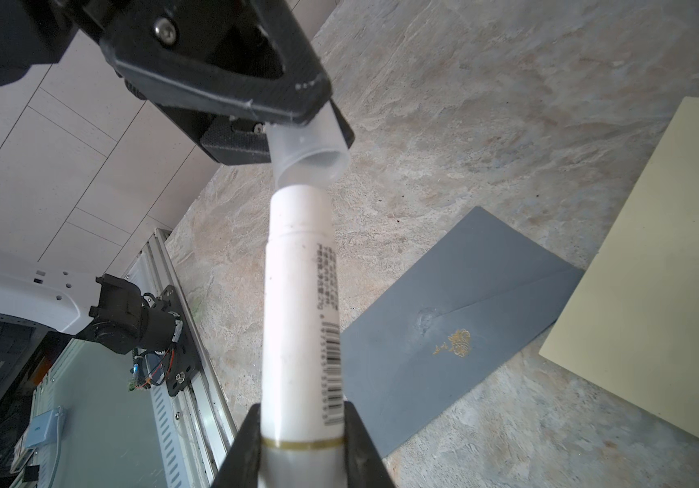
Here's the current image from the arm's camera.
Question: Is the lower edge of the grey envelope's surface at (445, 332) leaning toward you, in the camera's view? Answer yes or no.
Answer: yes

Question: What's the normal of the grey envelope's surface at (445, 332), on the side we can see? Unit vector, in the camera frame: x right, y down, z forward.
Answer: x=-0.40, y=-0.43, z=-0.81

